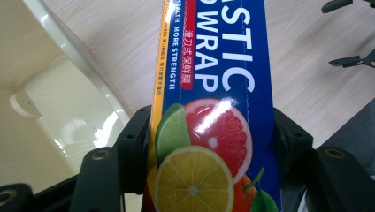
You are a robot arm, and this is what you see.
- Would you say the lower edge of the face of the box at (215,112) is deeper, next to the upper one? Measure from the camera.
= Nope.
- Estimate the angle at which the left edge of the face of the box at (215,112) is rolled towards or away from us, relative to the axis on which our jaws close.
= Towards us by 4°.
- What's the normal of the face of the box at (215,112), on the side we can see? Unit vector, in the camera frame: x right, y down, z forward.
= (0.06, -0.29, -0.95)
